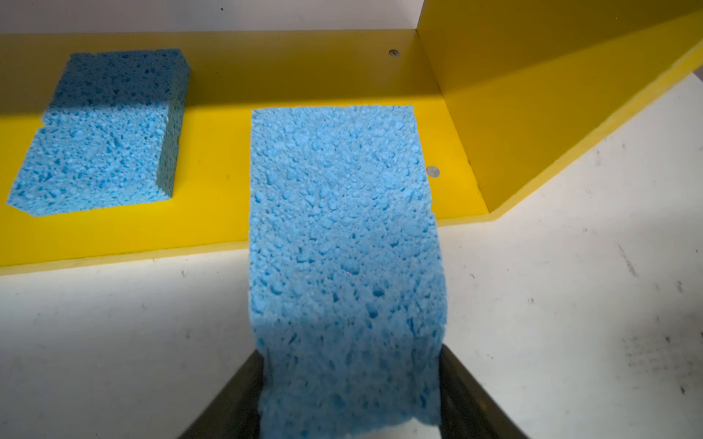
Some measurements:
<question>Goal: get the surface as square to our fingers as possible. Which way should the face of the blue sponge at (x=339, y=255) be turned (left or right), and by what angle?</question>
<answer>turn it 5 degrees left</answer>
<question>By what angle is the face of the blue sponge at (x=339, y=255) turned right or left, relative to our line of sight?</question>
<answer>2 degrees right</answer>
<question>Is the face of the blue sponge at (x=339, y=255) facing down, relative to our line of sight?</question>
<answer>nope</answer>
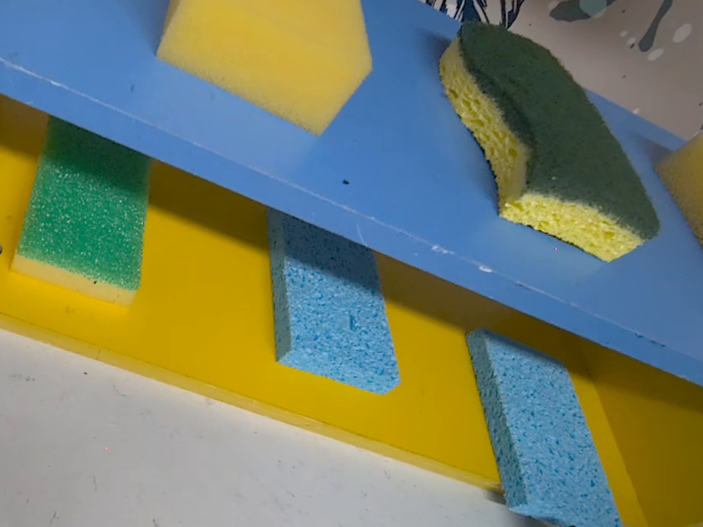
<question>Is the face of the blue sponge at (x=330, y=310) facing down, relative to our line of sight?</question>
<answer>nope</answer>
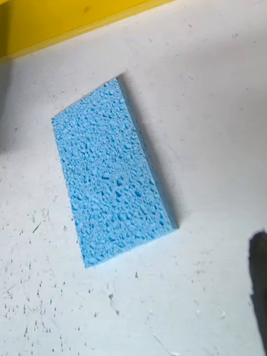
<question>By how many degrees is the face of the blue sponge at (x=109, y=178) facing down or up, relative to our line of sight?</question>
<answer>6 degrees up</answer>
